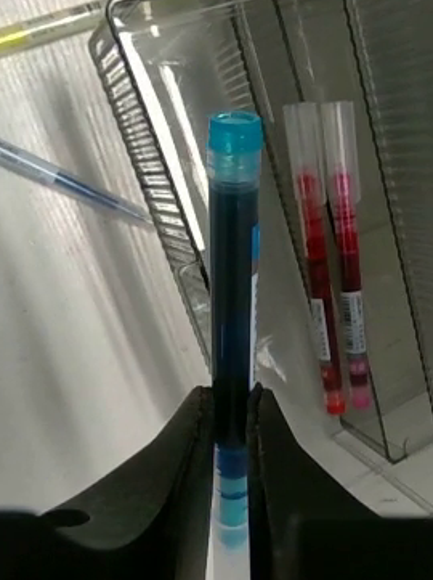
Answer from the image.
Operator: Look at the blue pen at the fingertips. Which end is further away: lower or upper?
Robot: The lower end
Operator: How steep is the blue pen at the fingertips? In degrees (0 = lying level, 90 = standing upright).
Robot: 16°
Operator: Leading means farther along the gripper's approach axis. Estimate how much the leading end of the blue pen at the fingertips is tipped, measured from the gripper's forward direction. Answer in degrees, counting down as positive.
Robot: -70
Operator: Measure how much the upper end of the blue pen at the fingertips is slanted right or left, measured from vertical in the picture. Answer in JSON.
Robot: {"direction": "right", "degrees": 1}
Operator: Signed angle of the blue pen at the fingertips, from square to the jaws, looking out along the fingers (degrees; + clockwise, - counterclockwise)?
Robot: 2
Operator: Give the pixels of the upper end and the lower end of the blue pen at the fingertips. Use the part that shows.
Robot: (236, 112) and (230, 548)
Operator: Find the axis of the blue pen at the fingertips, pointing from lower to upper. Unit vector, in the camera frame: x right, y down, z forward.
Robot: (0.00, -0.89, -0.46)
